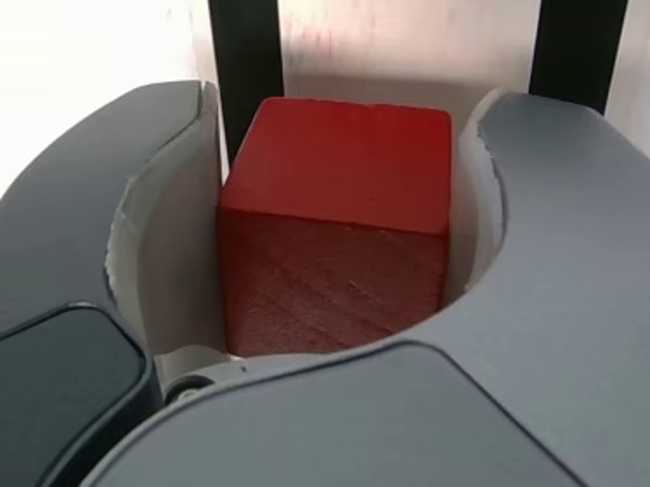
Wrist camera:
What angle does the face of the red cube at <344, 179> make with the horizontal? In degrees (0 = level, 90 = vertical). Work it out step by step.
Normal (right, down, forward): x=0.02, y=-0.73, z=-0.69
Up: x=-0.10, y=0.64, z=-0.76
Result: 87°.
